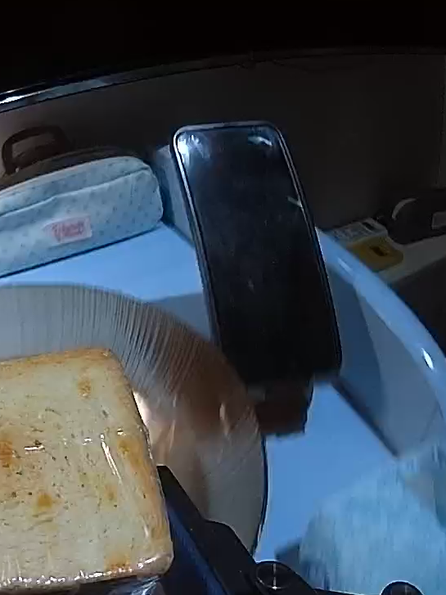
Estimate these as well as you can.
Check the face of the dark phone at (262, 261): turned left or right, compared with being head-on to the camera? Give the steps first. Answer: Normal (right, down, forward): [0.22, -0.27, -0.94]
Result: Right
